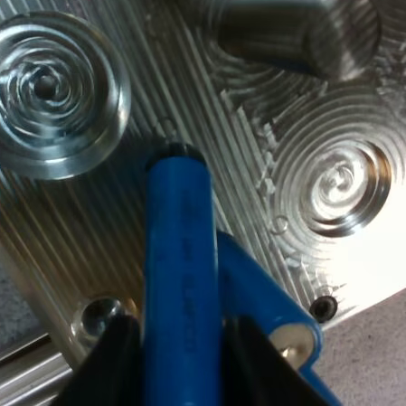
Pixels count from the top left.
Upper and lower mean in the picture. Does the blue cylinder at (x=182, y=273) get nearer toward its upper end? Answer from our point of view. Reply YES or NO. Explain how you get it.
Ends: upper (x=179, y=150); lower (x=186, y=405)
Axis, lower to upper (right, down, forward): x=-0.05, y=-0.68, z=0.73
Result: NO
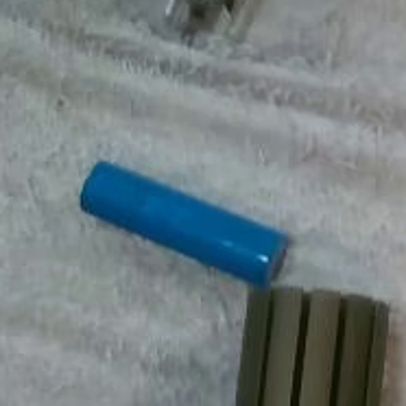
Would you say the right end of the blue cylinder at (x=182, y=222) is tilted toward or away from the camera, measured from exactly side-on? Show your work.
Ends: right (x=281, y=264); left (x=85, y=181)
Axis, left to right (right, down, forward): x=0.88, y=0.37, z=-0.29
Result: toward
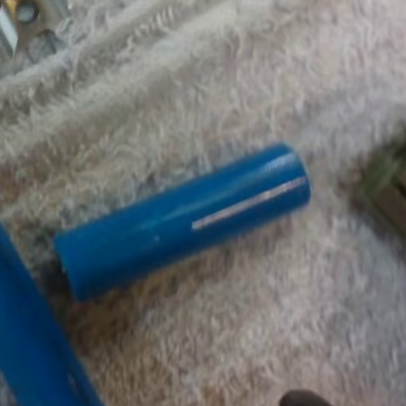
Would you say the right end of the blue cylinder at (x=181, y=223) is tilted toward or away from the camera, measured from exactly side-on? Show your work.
Ends: right (x=304, y=168); left (x=65, y=274)
Axis, left to right (right, down, forward): x=0.89, y=-0.39, z=0.24
Result: away
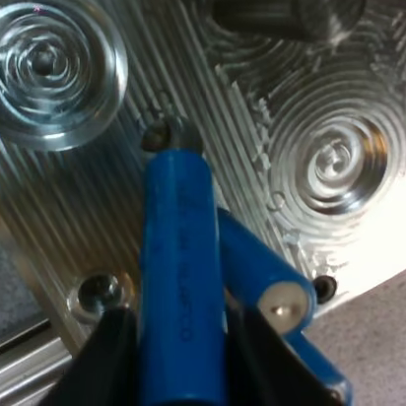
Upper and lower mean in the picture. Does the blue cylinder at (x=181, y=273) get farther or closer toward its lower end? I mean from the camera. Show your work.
Ends: lower (x=183, y=405); upper (x=179, y=150)
Axis, upper to lower (right, down, forward): x=0.04, y=0.63, z=-0.78
Result: closer
